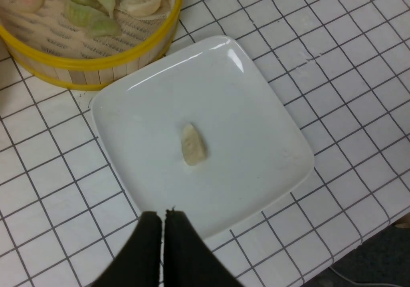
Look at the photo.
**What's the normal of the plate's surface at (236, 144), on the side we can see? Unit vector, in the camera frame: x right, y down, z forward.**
x=0.20, y=-0.28, z=-0.94

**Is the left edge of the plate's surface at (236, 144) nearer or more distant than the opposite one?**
nearer

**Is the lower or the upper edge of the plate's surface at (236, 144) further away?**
the upper edge

